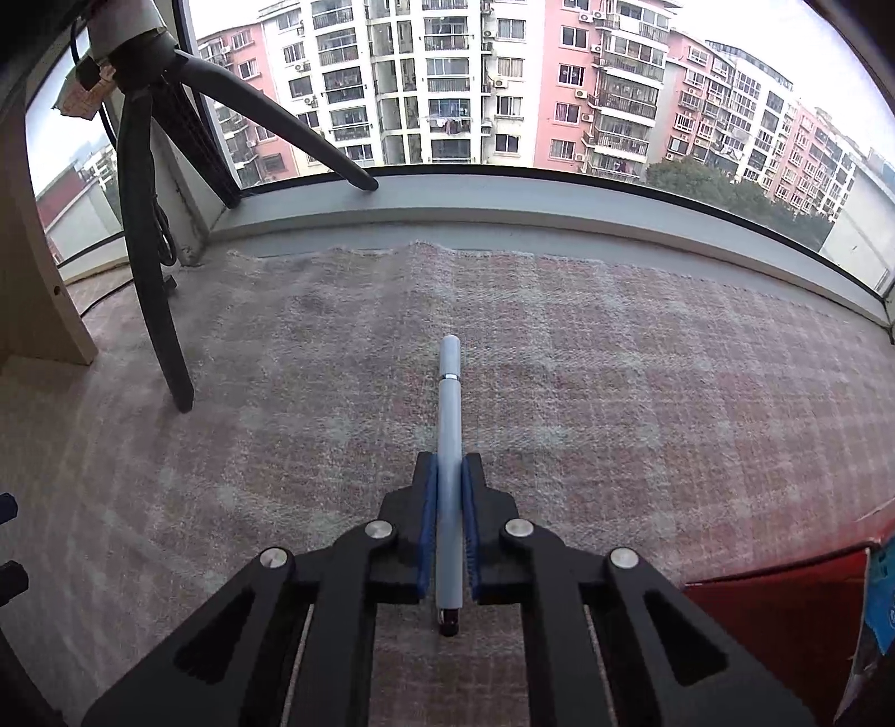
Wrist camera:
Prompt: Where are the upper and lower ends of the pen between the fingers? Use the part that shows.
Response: <448, 334> and <450, 635>

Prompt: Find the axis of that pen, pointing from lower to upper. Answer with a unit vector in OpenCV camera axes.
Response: (0.00, -0.81, 0.59)

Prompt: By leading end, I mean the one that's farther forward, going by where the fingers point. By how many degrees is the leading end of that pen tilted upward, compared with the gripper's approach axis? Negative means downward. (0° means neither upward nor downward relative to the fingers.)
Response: 41

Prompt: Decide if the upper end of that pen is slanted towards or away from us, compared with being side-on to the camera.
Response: Away

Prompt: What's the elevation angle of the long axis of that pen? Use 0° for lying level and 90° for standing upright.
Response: 2°

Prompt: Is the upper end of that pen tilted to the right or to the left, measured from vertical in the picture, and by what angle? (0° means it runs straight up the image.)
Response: 0°

